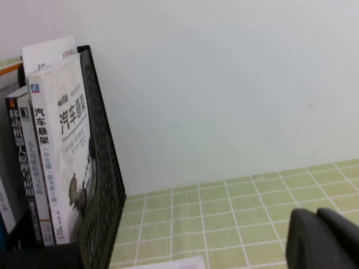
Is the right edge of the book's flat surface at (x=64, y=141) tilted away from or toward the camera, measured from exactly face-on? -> away from the camera
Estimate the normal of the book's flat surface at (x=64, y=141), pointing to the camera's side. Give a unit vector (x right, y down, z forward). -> [1.00, -0.03, -0.02]
